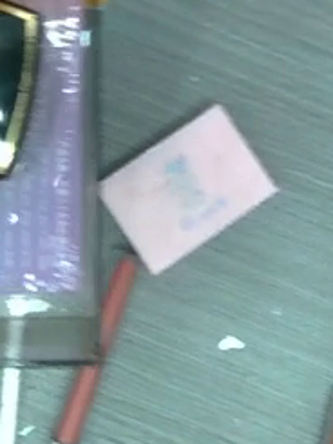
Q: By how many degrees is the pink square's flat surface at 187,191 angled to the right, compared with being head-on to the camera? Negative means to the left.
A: 9
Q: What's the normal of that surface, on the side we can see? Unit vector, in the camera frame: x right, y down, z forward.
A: x=0.13, y=0.05, z=-0.99
